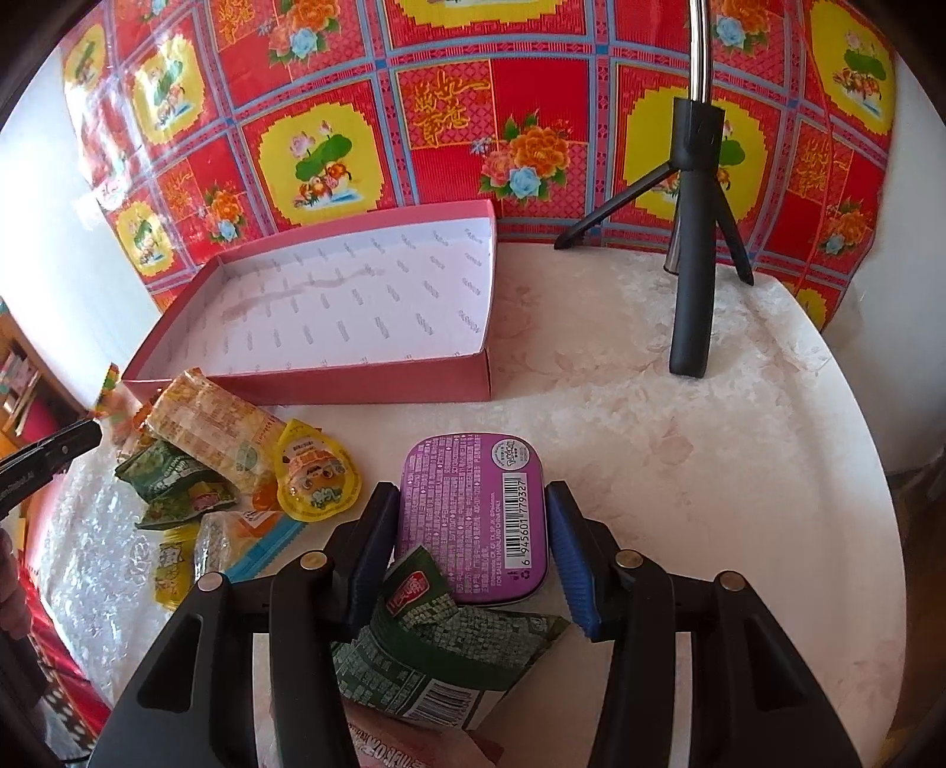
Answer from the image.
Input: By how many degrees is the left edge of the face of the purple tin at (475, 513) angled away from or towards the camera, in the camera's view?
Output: away from the camera by 3°
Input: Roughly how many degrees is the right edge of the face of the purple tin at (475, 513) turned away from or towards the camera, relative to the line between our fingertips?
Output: towards the camera by 3°
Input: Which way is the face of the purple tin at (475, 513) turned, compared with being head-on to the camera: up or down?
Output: up
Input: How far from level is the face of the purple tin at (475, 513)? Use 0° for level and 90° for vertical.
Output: 3°
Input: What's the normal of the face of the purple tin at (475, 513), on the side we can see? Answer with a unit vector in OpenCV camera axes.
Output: (-0.05, -0.67, -0.74)
